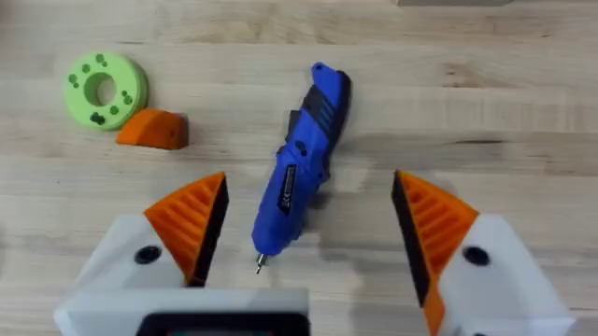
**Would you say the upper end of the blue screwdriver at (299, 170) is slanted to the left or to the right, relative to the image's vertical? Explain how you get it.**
Ends: upper (340, 70); lower (257, 273)
Result: right

